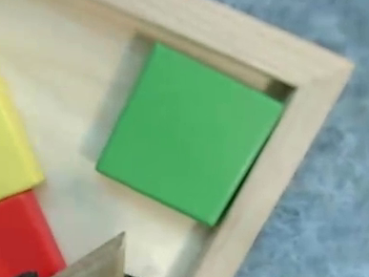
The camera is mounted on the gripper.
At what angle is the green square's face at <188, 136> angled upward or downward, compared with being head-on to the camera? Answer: Downward by 5°
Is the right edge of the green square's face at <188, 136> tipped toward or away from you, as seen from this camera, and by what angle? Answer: Away from me by 3°
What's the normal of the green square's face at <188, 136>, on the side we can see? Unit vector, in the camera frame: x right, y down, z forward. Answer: (0.05, 0.09, -0.99)
